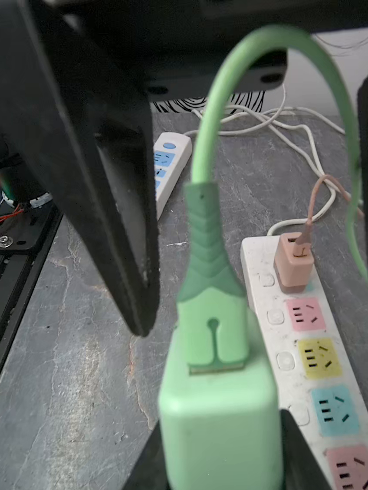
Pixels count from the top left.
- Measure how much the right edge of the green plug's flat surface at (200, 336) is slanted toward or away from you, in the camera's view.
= 3 deg toward me
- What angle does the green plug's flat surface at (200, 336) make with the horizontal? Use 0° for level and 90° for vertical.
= 52 deg
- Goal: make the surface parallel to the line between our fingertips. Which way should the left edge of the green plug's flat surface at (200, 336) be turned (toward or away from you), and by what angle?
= turn it 1 deg away from me
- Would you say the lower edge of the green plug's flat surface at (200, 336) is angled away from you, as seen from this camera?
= yes
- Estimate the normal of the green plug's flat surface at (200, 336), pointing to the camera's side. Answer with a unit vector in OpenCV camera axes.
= (-0.10, 0.18, -0.98)
